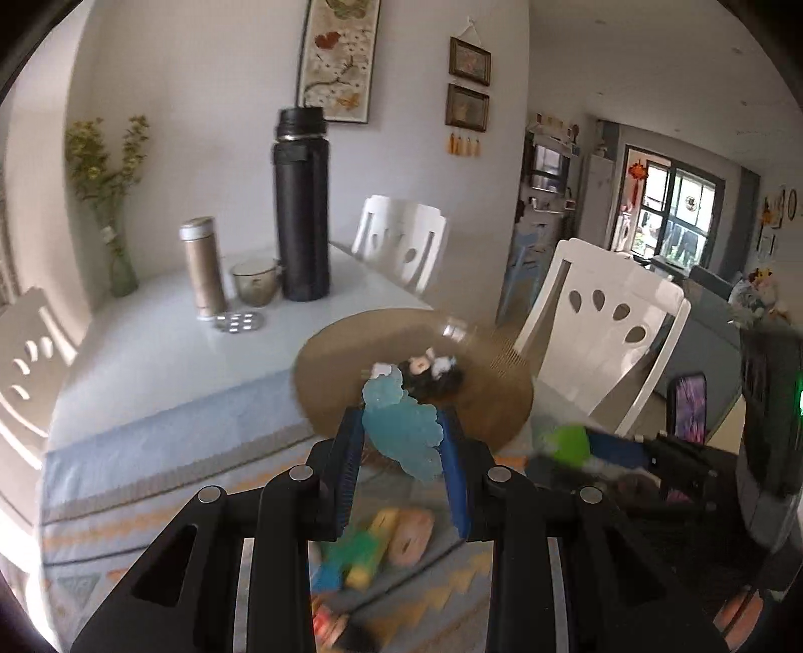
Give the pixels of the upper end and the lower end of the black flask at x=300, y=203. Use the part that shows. x=300, y=106 and x=306, y=301
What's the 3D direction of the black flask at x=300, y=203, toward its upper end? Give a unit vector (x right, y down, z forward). x=0.05, y=-0.87, z=-0.49
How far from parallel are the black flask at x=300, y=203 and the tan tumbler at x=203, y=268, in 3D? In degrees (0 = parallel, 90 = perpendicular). 1°
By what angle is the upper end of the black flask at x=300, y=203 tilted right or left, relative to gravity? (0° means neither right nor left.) 0°
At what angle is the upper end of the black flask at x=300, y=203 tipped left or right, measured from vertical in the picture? Left by 2°
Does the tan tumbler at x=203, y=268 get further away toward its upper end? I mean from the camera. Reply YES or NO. NO
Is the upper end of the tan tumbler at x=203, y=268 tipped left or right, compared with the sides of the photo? Left
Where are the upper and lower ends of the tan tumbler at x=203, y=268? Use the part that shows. x=196, y=218 and x=214, y=318
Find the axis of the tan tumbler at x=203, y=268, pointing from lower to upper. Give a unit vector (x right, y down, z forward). x=0.07, y=-0.86, z=-0.51
